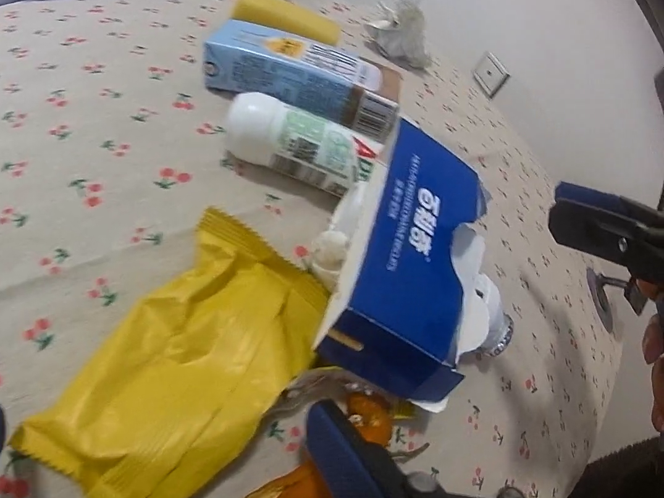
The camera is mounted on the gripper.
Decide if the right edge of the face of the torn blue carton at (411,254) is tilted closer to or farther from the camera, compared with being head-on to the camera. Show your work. Normal (right, down, forward): [0.41, -0.28, -0.87]
Result: Farther
